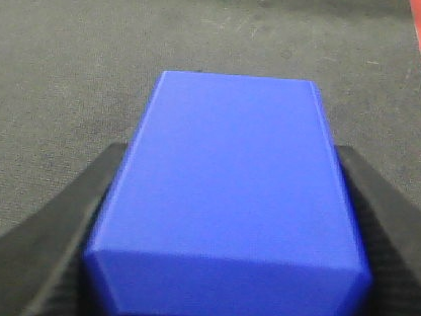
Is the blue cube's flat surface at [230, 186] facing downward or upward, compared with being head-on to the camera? up
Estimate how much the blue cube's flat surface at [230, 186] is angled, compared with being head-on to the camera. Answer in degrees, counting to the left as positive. -5
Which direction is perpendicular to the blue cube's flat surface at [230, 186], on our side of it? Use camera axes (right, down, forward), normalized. (0.04, -0.76, -0.64)
